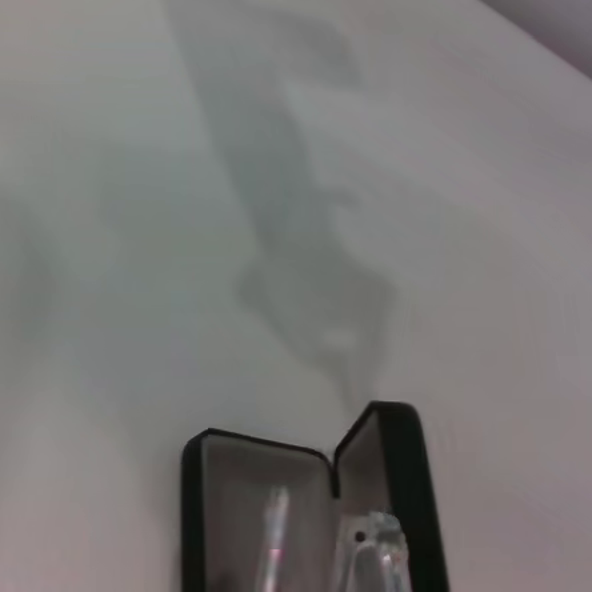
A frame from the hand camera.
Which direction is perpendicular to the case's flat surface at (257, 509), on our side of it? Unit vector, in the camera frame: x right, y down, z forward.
(0.54, -0.41, -0.73)

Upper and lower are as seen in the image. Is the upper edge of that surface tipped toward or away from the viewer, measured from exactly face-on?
Away.

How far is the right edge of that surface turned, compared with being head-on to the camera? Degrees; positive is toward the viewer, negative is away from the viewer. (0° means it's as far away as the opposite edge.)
-31

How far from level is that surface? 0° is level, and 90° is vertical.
4 degrees.

